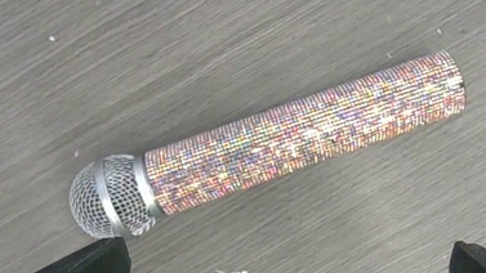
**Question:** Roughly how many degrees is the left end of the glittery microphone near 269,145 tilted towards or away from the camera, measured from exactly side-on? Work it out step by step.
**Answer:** Ends: left 73,216; right 461,76
Axis, right to left (right, down, forward): (-0.94, 0.34, 0.04)
Result: 0°

